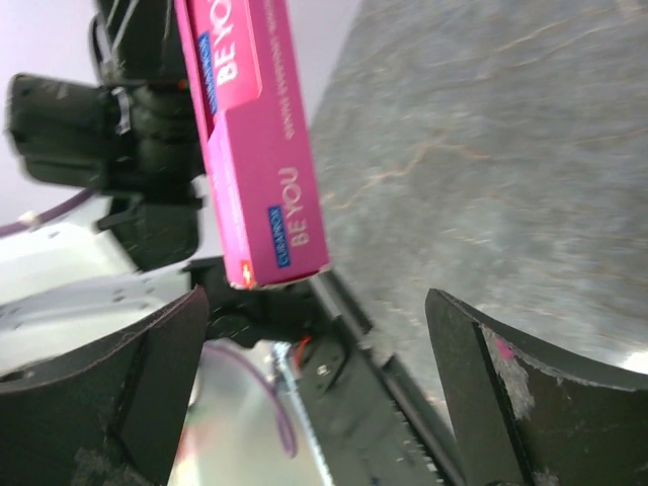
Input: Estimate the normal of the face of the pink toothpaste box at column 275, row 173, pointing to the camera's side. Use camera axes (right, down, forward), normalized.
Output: x=0.31, y=0.04, z=-0.95
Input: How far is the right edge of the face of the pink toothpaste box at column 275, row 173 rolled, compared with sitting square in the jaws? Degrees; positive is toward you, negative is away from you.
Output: -17
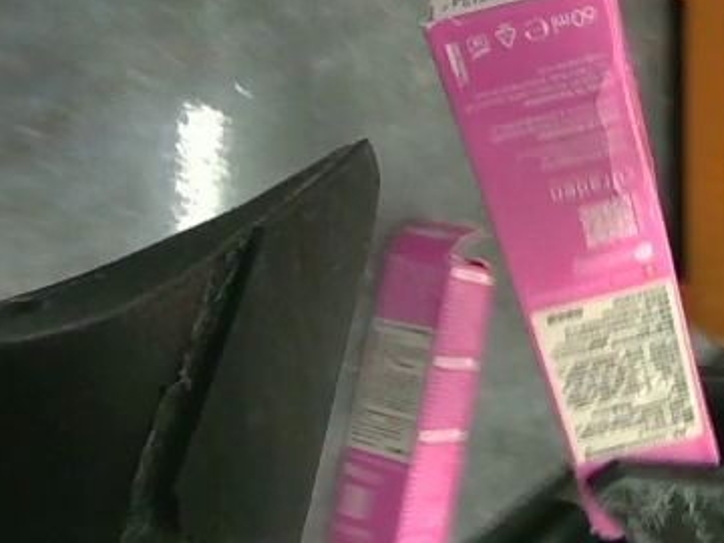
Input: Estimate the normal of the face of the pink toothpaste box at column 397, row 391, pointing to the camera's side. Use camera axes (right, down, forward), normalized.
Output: x=-0.65, y=-0.13, z=-0.75
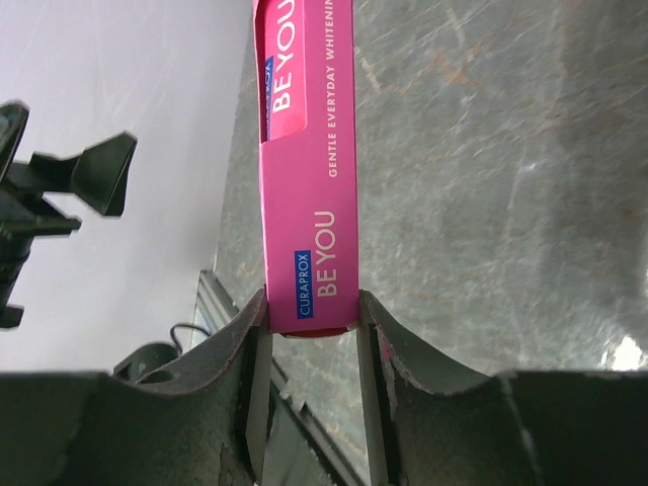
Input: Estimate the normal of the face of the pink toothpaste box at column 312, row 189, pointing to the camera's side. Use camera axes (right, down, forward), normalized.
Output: x=0.07, y=0.03, z=-1.00
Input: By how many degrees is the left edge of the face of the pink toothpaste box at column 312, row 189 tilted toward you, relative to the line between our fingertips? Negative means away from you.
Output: 3
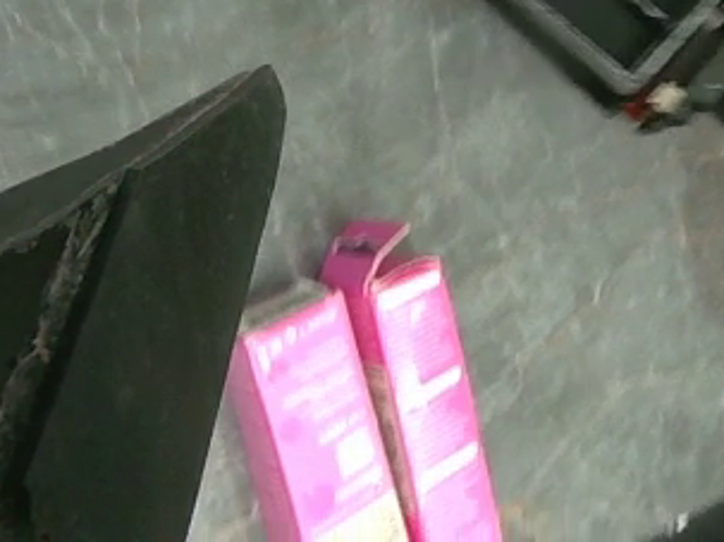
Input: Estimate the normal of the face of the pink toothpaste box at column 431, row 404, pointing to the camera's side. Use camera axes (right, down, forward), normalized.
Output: x=0.48, y=0.12, z=-0.87
